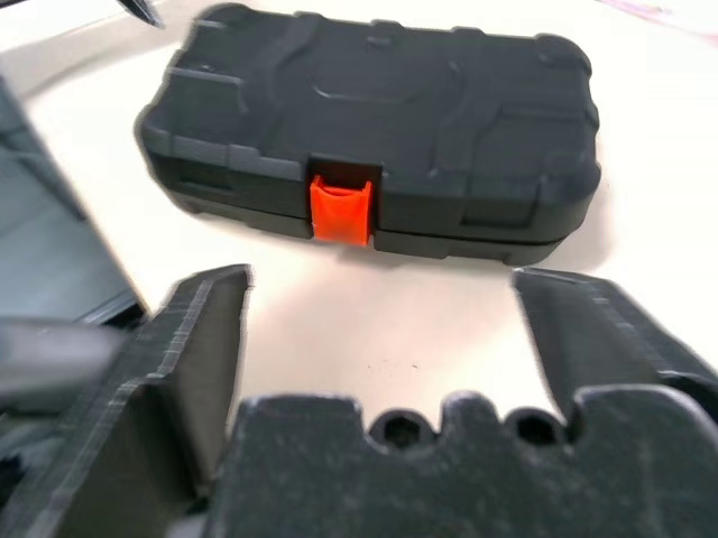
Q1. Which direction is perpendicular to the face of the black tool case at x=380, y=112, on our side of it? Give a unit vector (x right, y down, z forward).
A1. x=0.00, y=-0.52, z=-0.85

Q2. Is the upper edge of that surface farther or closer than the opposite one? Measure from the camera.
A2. farther

